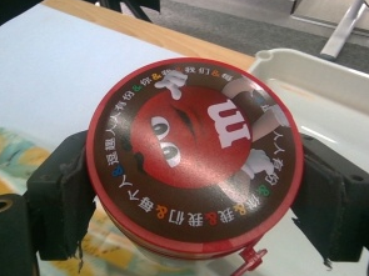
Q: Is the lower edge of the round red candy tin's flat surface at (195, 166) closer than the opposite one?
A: yes
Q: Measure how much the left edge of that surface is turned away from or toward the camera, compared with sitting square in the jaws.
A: away by 1 degree
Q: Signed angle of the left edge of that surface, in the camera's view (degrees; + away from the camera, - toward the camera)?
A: -6
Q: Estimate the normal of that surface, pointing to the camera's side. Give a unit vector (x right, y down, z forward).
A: [0.05, -0.42, -0.91]
